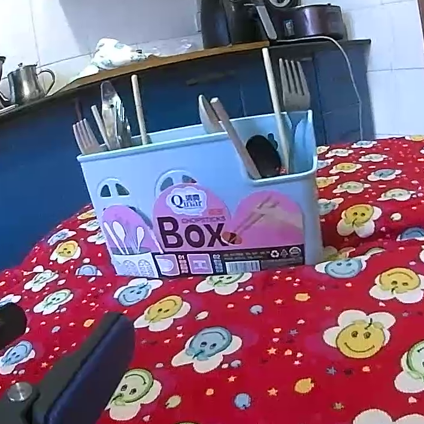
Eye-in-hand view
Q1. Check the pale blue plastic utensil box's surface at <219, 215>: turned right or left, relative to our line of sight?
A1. left

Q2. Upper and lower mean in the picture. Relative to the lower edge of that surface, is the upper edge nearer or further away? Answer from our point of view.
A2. nearer

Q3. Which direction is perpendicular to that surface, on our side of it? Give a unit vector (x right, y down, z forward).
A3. [-0.22, 0.39, -0.89]

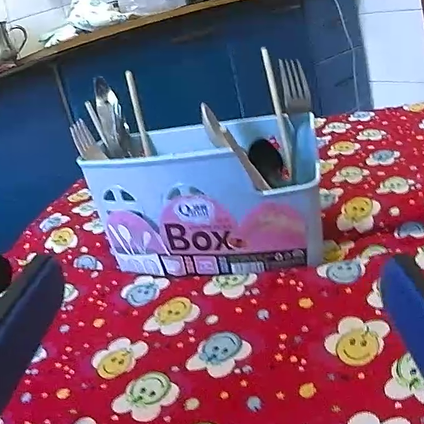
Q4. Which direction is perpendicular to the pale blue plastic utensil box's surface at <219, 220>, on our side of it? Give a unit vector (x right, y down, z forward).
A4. [-0.18, 0.52, -0.84]

